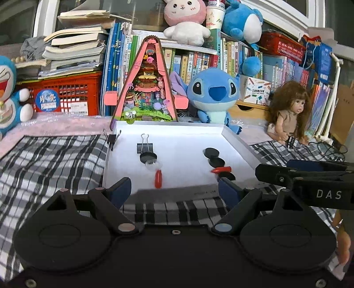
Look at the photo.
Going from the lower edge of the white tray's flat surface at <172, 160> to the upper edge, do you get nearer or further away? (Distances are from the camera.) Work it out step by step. Normal (right, down, forward): x=0.16, y=-0.84, z=-0.52
Result: Further away
